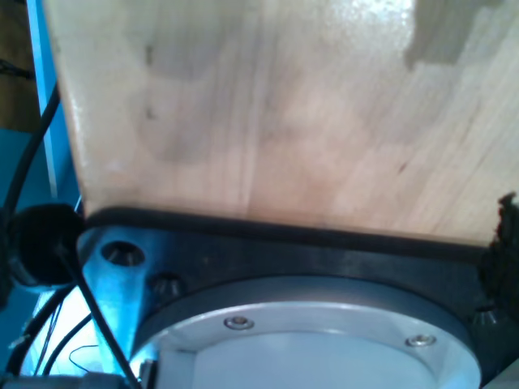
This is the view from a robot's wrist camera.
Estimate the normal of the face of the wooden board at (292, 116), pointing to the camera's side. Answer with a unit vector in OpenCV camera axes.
x=-0.02, y=0.71, z=-0.70
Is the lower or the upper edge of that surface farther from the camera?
lower
